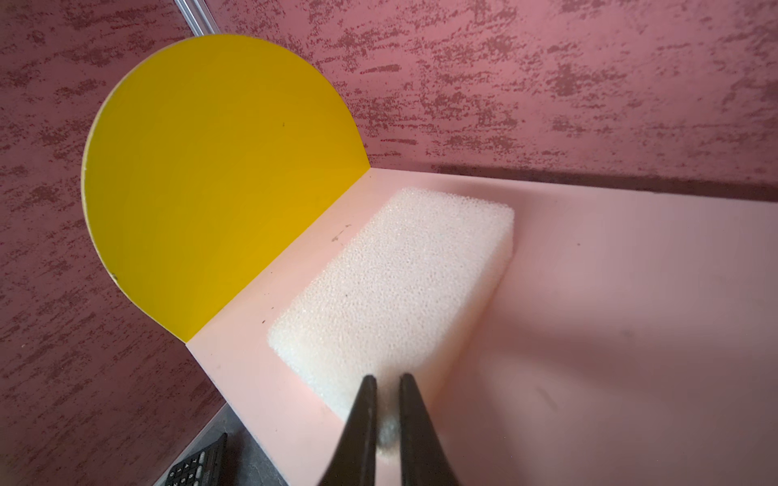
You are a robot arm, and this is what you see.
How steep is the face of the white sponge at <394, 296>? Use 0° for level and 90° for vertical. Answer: 3 degrees
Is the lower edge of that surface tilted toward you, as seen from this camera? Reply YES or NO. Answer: YES
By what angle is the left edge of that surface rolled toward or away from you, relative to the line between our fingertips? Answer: away by 17 degrees
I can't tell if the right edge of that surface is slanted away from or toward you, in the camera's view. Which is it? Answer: toward
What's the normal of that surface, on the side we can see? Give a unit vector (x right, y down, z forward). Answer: (-0.28, -0.68, -0.68)
